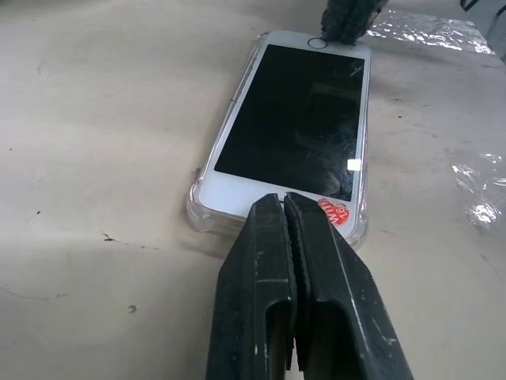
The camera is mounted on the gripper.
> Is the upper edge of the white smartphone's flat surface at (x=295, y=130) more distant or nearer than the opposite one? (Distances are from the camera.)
more distant
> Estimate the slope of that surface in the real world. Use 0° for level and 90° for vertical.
4 deg
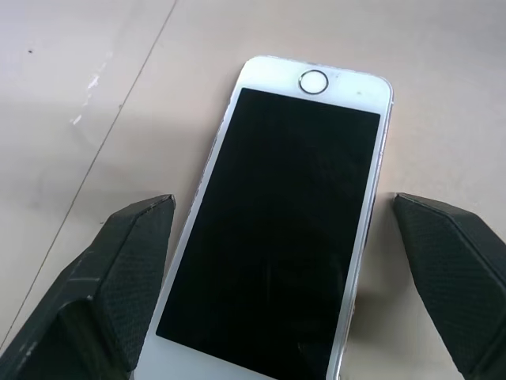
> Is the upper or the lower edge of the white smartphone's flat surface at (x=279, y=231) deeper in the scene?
upper
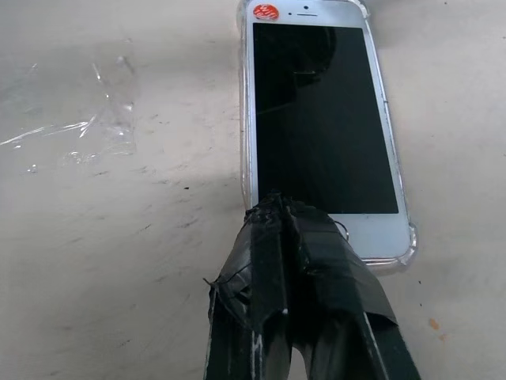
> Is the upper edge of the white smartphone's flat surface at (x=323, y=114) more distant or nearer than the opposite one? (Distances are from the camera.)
more distant
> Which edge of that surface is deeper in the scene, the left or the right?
right
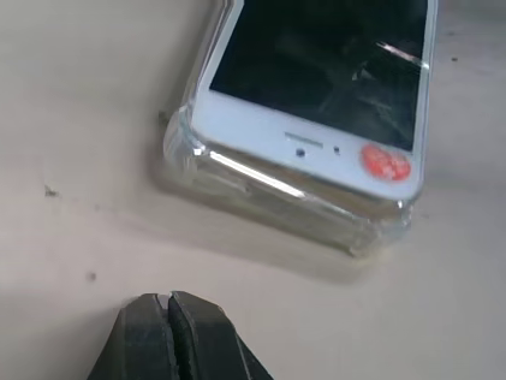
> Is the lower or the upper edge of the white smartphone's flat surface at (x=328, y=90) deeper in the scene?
upper
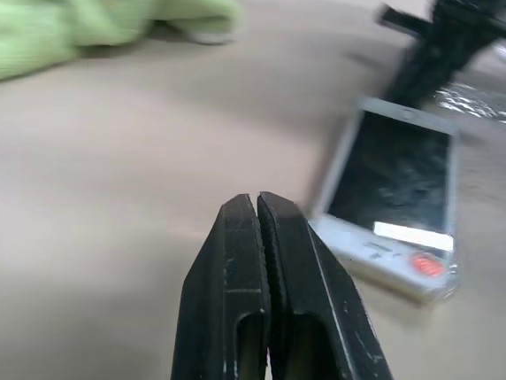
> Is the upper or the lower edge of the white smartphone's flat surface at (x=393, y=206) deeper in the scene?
upper
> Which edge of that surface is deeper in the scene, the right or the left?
right
